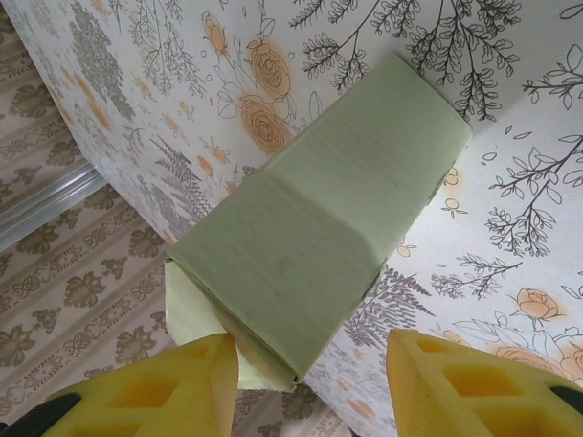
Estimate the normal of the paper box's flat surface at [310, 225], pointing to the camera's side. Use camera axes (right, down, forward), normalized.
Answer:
[0.27, -0.32, -0.91]
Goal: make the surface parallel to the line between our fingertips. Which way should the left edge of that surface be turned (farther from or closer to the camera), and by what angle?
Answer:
turn it farther from the camera by 18°
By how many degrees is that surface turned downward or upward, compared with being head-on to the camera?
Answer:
up by 19°
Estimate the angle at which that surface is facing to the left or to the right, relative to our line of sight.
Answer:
right by 19°
